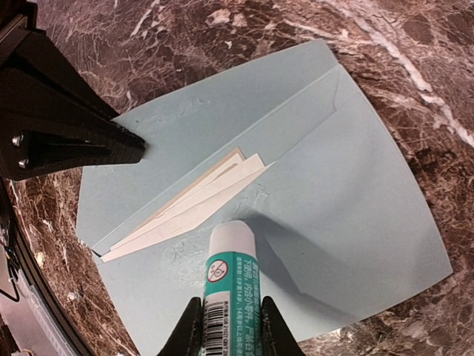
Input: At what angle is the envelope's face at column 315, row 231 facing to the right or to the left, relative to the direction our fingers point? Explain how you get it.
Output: Normal (right, down, forward): x=-0.40, y=0.02, z=-0.92
Fingers: x=-0.02, y=-0.43, z=0.90
Result: 27 deg to the left
